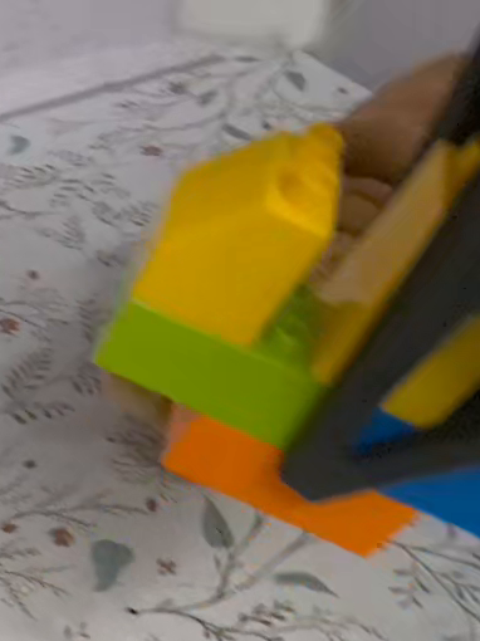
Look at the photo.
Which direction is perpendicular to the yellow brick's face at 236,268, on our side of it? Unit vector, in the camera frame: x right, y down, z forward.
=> x=-0.13, y=0.51, z=-0.85
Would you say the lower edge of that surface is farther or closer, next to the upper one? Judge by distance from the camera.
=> farther
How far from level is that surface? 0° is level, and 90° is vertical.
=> 89 degrees
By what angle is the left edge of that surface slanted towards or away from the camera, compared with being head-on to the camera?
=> 8 degrees away
